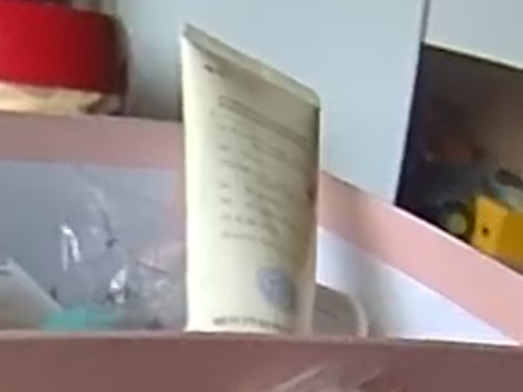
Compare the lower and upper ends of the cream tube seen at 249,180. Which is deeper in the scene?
upper
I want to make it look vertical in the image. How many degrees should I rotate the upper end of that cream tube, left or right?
turn it 2 degrees right
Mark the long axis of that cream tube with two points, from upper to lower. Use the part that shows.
240,28 and 252,333
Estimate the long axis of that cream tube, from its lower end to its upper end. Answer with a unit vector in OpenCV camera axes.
x=-0.01, y=-0.72, z=0.69
